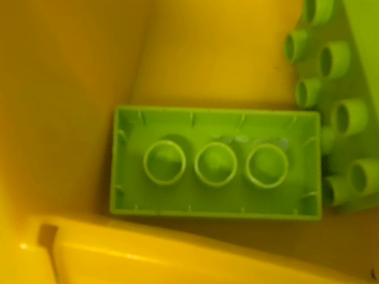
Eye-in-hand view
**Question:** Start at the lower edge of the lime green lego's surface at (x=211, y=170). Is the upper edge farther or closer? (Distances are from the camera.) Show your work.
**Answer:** Normal (right, down, forward): (0.00, -0.32, -0.95)
Result: Farther

